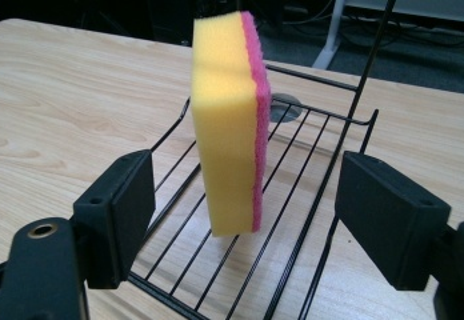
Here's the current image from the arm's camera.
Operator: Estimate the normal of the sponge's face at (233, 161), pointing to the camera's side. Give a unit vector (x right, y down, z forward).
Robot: [0.06, 0.75, -0.66]
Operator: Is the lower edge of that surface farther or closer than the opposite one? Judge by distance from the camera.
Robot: Farther.
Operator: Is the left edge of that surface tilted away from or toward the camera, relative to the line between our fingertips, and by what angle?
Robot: Toward the camera by 2°.
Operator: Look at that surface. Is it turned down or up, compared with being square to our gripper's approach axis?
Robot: Down.
